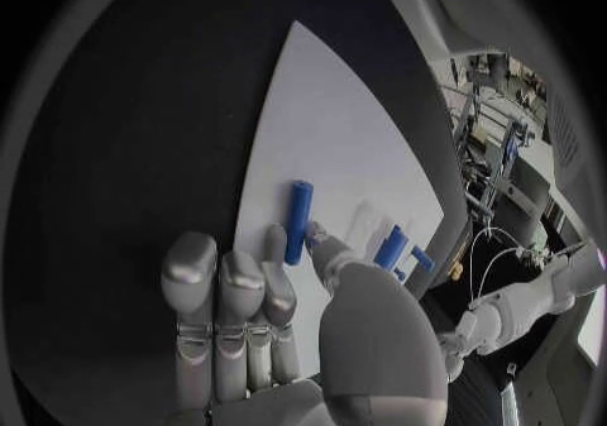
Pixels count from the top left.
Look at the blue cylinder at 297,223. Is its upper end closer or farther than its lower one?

closer

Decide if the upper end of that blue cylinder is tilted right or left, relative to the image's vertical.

right

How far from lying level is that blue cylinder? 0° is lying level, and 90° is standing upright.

3 degrees

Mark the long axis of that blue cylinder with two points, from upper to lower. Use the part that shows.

303,181 and 291,265

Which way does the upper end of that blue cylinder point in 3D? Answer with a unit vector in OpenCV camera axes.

x=0.19, y=-0.93, z=-0.30

